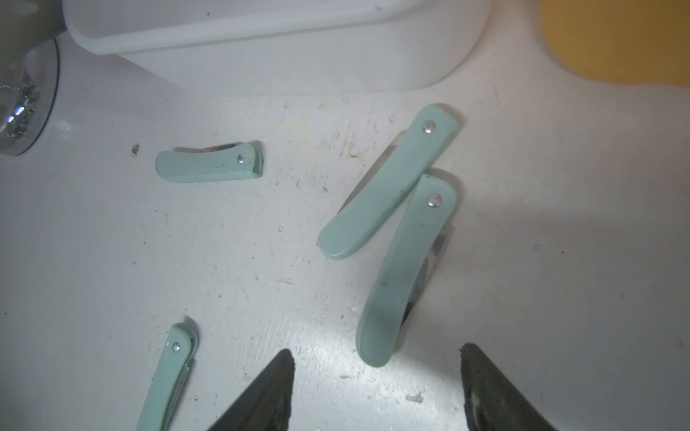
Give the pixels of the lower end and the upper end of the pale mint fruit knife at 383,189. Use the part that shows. 324,255 and 450,114
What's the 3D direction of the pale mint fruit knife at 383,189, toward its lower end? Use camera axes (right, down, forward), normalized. [-0.68, 0.72, 0.13]
